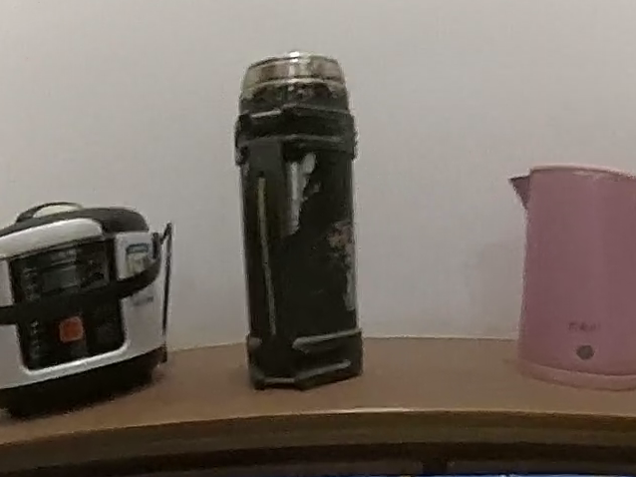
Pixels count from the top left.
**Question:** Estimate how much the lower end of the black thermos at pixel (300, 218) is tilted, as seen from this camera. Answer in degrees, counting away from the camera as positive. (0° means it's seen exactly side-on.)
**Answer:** -5

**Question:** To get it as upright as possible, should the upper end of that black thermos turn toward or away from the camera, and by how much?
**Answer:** turn it toward the camera by 2°

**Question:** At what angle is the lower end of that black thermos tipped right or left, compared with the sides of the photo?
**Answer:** right by 1°

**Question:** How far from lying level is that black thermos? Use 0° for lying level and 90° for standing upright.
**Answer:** 88°

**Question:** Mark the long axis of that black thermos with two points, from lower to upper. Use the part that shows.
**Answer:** (304, 389) and (301, 52)

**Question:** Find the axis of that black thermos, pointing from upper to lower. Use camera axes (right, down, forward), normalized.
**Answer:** [0.02, 1.00, -0.05]

